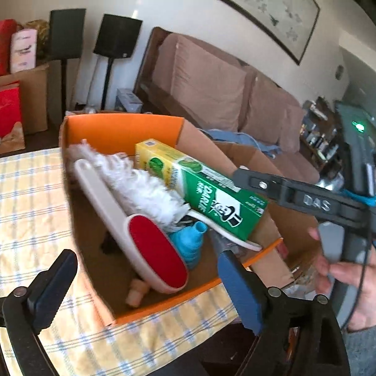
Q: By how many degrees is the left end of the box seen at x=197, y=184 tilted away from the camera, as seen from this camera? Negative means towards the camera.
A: 22
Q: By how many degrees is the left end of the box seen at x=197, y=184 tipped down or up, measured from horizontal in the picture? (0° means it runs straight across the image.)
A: Up by 36°
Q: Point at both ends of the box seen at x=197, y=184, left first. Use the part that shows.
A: x=137, y=143 and x=255, y=228
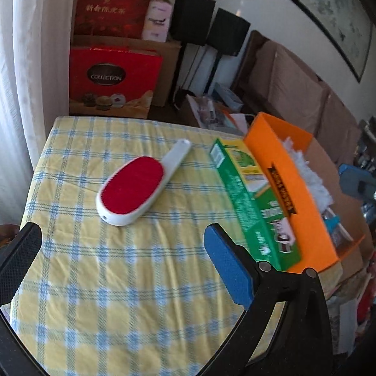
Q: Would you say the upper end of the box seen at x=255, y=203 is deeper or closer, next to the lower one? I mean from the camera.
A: Deeper
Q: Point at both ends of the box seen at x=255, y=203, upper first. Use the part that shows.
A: x=220, y=137 and x=278, y=274
